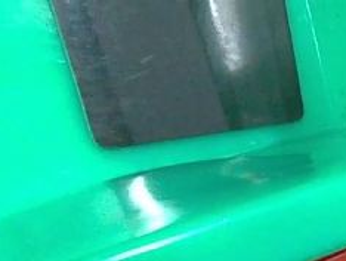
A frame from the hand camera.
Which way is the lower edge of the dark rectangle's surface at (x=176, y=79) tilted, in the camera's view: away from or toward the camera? toward the camera
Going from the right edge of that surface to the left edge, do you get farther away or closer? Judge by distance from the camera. closer
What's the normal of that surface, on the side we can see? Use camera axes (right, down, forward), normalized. (0.31, -0.08, -0.95)
